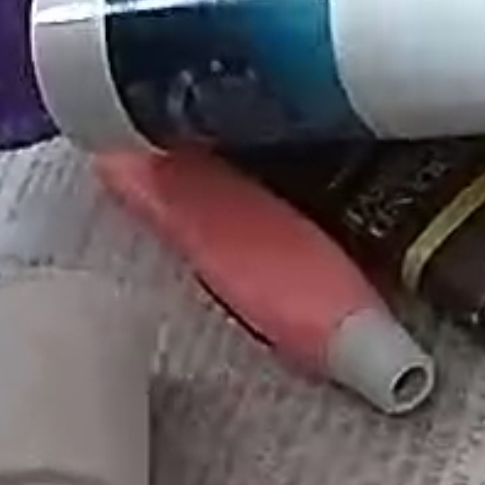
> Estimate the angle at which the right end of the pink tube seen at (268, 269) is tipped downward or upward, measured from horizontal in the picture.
Down by 39°
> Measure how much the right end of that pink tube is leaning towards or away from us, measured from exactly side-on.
Towards by 46°
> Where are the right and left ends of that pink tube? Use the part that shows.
(431, 399) and (108, 137)
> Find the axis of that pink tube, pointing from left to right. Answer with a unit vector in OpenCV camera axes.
x=0.55, y=0.43, z=-0.72
